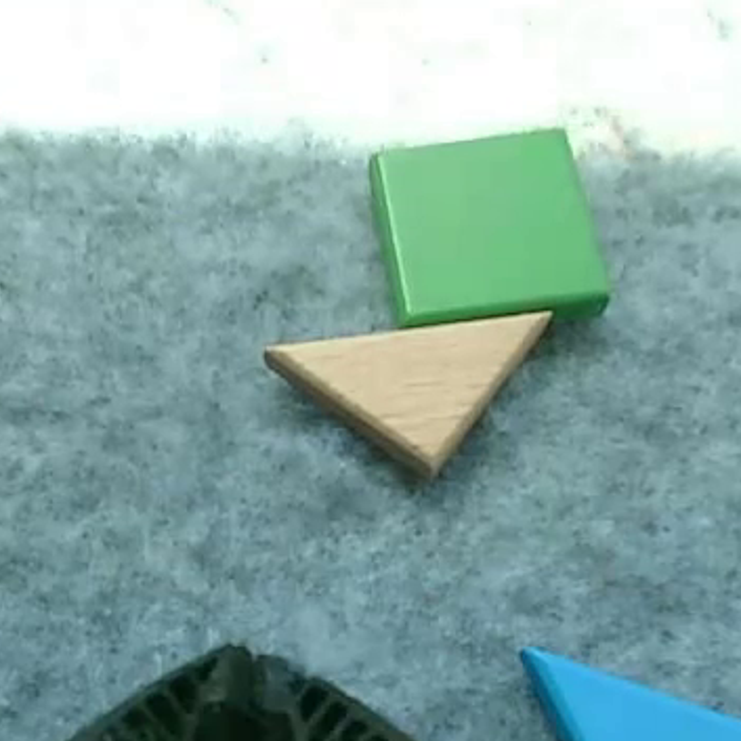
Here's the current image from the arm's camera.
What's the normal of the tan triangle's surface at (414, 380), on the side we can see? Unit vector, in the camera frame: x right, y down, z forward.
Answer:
(0.05, -0.42, -0.91)
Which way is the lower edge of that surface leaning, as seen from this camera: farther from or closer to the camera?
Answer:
Closer
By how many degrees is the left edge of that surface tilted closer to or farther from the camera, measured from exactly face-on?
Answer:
Closer by 6 degrees
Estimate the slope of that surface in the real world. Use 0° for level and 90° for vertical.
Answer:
1 degree
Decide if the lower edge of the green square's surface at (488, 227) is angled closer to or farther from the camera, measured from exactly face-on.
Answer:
Closer
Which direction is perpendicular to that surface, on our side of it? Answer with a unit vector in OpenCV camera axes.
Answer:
(0.02, -0.41, -0.91)
